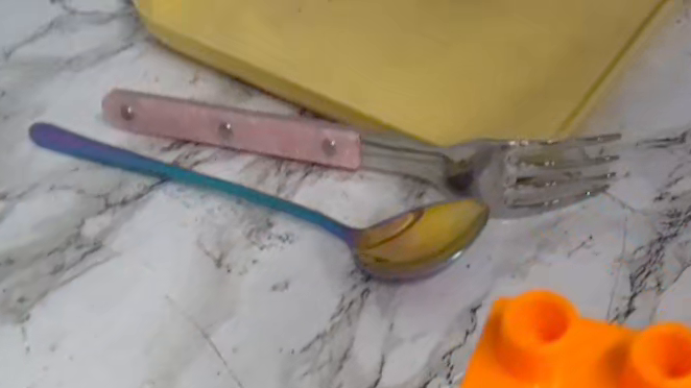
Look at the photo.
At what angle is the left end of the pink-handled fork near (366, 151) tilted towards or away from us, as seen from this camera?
away from us by 11 degrees
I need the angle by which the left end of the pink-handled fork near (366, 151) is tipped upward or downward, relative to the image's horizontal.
upward by 10 degrees
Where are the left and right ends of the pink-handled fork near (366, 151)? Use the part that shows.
(104, 104) and (609, 193)
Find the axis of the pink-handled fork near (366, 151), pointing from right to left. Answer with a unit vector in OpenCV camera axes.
(-0.97, -0.12, 0.20)
